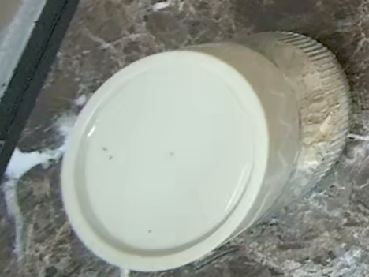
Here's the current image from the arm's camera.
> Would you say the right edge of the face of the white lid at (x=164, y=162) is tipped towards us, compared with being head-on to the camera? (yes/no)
yes
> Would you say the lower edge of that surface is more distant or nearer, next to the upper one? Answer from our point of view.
more distant
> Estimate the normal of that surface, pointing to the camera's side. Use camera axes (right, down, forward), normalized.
[-0.60, 0.20, -0.78]
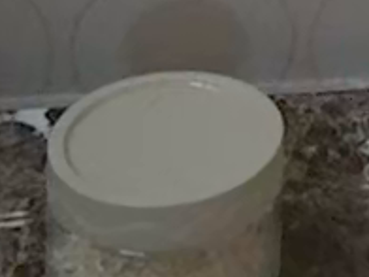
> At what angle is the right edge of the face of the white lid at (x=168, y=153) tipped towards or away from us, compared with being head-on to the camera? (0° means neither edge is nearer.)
towards by 5°
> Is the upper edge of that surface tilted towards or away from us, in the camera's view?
away
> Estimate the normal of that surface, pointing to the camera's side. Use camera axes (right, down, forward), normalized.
[-0.04, -0.80, -0.60]
